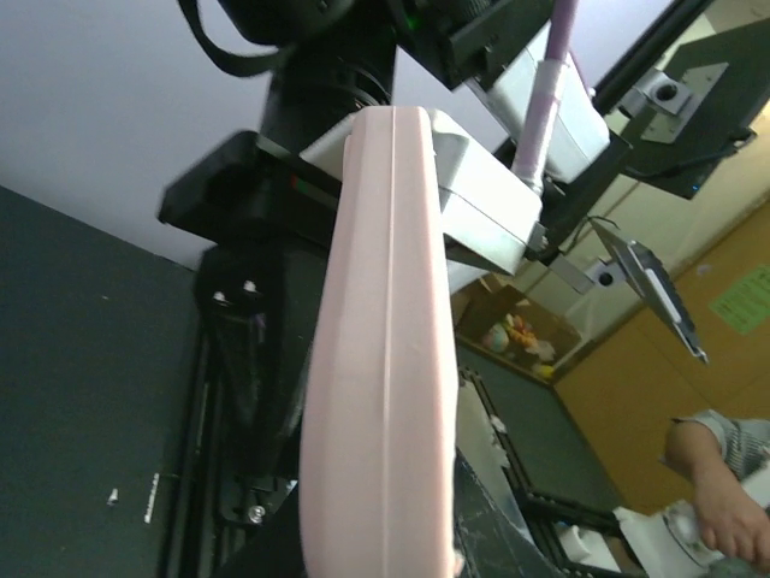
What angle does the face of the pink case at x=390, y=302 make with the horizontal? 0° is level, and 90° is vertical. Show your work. Normal (right, down, forward): x=-0.05, y=-0.59, z=-0.80
Up: x=0.61, y=-0.70, z=-0.37
Result: 47°
